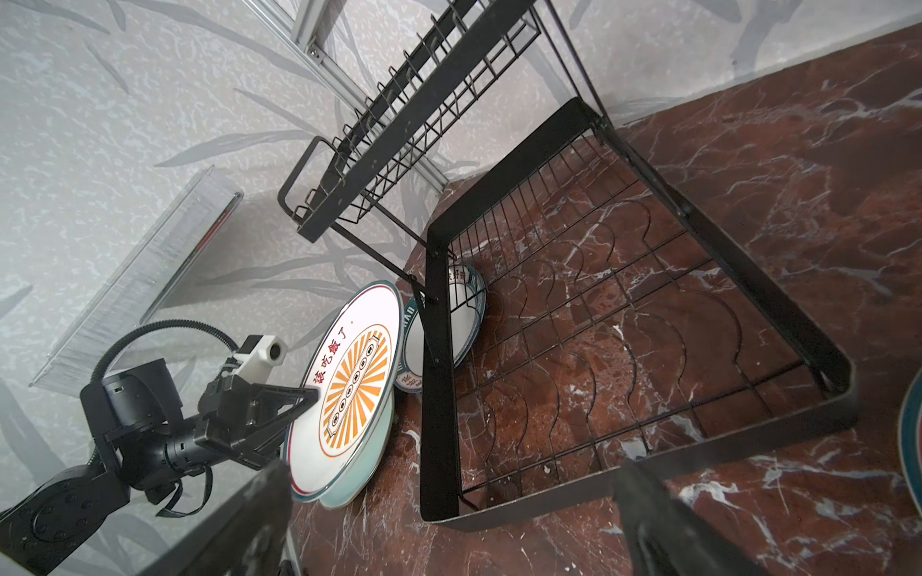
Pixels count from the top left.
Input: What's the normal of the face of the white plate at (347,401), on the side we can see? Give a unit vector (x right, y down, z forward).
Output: [-0.69, -0.45, -0.56]
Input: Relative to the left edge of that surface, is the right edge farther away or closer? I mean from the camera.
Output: Closer.
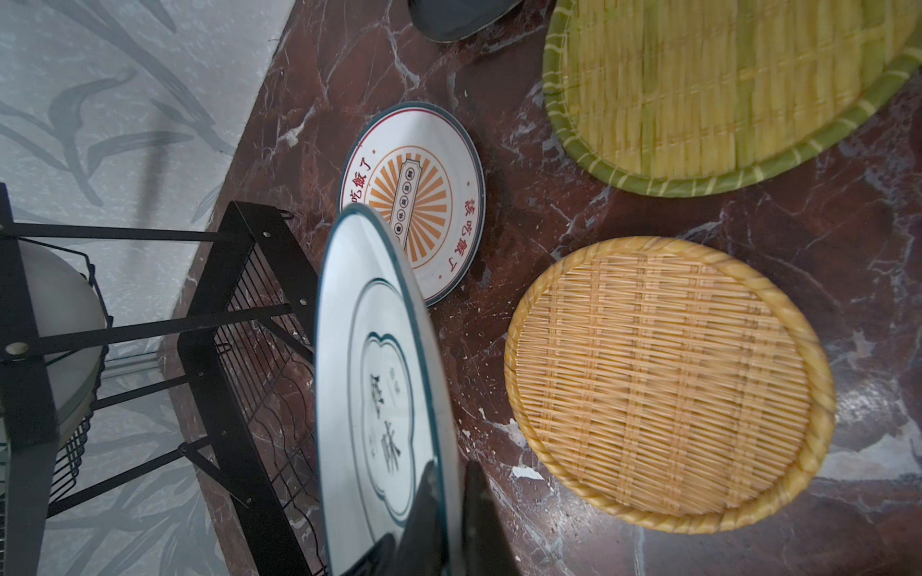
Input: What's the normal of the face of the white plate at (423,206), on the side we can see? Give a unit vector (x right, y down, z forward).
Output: [-0.51, 0.08, -0.86]
